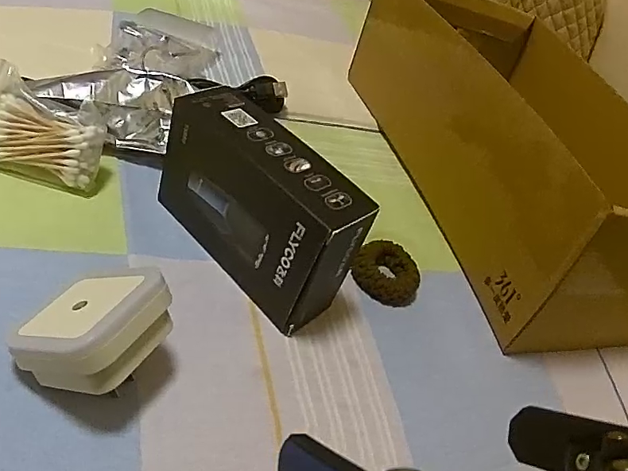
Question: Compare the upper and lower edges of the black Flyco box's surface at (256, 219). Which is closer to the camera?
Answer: upper

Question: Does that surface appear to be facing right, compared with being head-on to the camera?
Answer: no

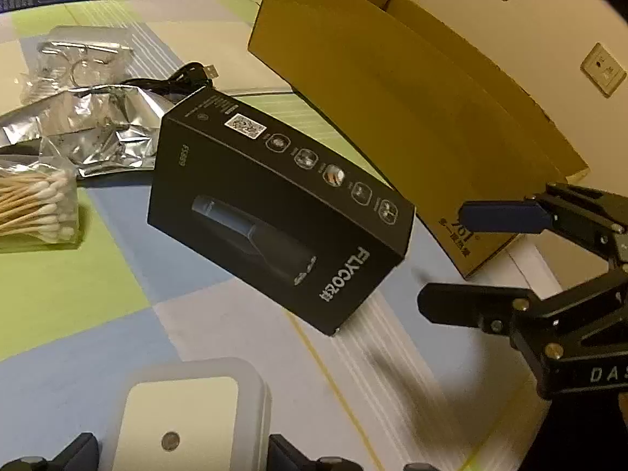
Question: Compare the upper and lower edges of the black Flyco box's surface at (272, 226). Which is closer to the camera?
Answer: upper

